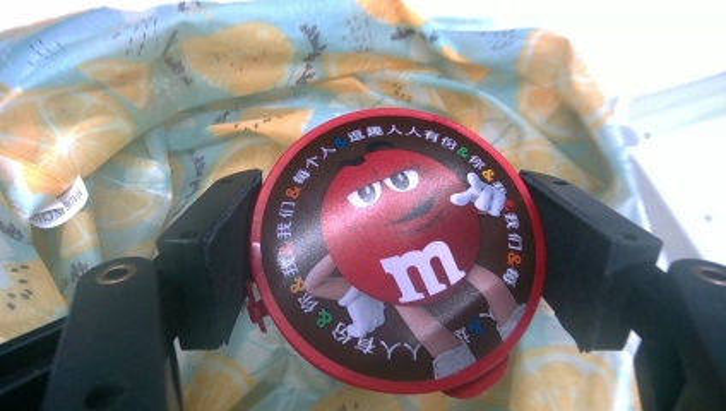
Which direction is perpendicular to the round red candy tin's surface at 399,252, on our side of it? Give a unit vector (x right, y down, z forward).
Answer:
(0.06, -0.41, -0.91)
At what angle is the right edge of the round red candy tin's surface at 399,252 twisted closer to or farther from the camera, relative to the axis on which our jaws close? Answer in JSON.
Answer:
{"direction": "farther", "degrees": 4}
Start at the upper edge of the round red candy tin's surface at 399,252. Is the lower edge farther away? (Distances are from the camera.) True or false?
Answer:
False
